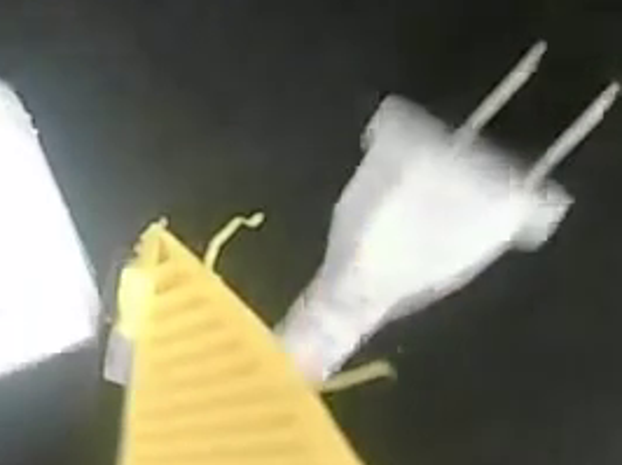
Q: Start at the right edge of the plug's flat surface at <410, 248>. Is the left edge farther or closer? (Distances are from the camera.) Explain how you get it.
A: Normal (right, down, forward): [0.15, 0.43, -0.89]
Result: closer
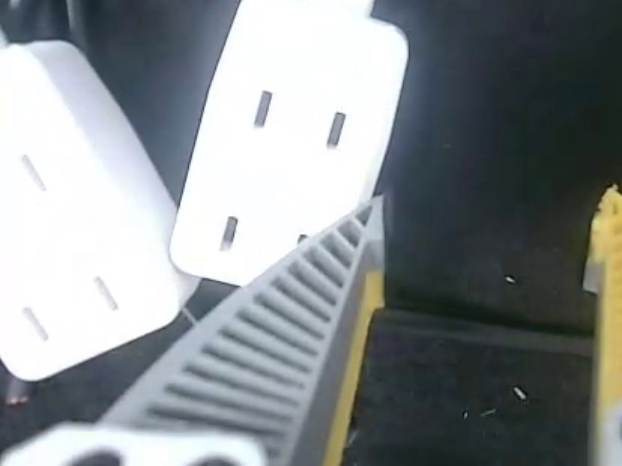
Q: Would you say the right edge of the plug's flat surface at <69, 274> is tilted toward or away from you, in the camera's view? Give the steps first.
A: Normal (right, down, forward): [-0.11, 0.39, -0.91]
Result: toward me
